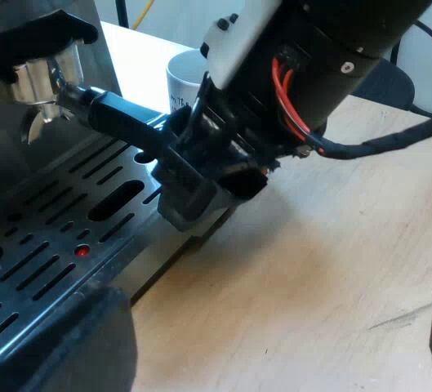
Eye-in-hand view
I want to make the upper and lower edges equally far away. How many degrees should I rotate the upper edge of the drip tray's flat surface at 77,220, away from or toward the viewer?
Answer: Turn it toward the viewer by 48 degrees.
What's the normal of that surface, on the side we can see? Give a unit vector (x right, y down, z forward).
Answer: (-0.03, -0.76, -0.65)
